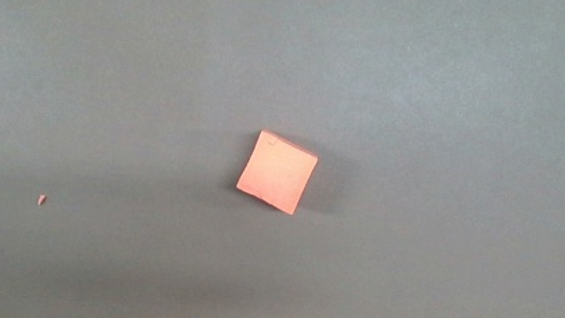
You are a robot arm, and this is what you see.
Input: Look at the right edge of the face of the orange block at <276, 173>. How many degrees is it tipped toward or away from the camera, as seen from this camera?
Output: 8° toward
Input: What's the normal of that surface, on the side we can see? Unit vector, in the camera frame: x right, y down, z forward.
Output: (-0.12, -0.06, -0.99)
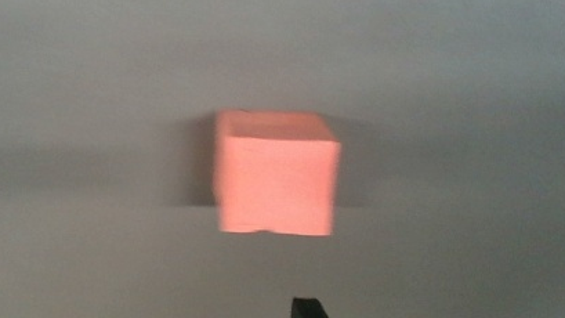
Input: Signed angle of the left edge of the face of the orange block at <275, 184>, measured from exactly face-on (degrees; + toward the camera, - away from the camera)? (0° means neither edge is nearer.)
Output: 12
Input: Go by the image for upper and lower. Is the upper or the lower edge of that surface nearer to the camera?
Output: upper
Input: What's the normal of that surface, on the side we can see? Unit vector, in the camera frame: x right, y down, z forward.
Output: (0.21, 0.35, -0.91)
